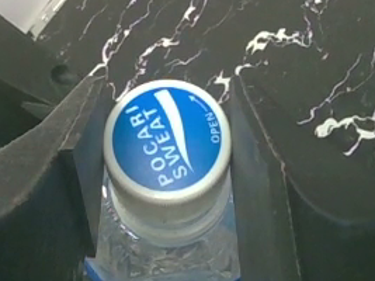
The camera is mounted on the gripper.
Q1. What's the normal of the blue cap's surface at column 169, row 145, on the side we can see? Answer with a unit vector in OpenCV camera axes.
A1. [0.02, -0.16, -0.99]

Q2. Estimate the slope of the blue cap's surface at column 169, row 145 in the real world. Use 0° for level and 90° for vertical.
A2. 32 degrees

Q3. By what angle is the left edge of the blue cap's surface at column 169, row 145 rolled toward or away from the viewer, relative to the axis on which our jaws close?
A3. 0 degrees

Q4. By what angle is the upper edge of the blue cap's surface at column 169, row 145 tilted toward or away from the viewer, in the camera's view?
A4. 9 degrees away

